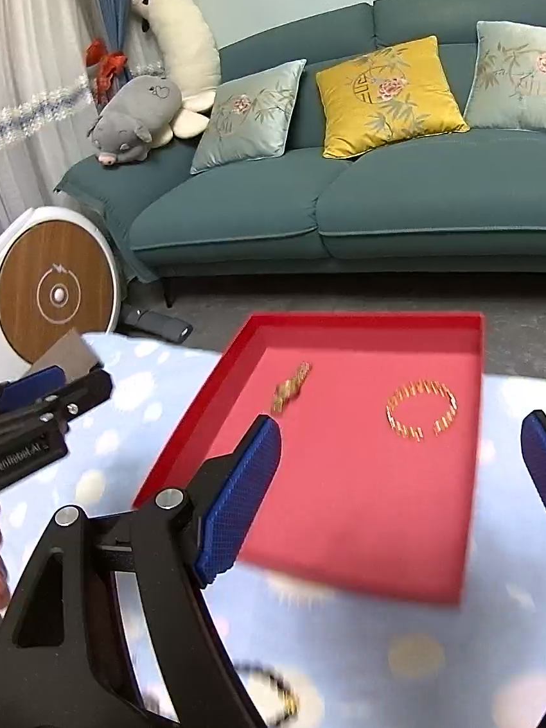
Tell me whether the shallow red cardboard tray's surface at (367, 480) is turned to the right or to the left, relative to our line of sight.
Left
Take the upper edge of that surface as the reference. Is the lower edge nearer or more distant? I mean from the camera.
Nearer
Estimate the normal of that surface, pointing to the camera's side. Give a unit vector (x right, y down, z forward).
(-0.35, -0.70, -0.62)
